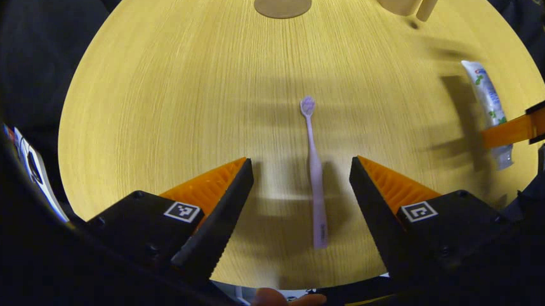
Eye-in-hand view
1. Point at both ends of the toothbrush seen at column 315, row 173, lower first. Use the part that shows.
column 323, row 248 and column 306, row 95
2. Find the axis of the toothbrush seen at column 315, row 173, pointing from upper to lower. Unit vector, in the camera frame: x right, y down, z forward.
x=0.04, y=0.99, z=-0.12
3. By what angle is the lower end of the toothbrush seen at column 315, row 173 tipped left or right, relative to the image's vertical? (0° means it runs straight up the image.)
6° right
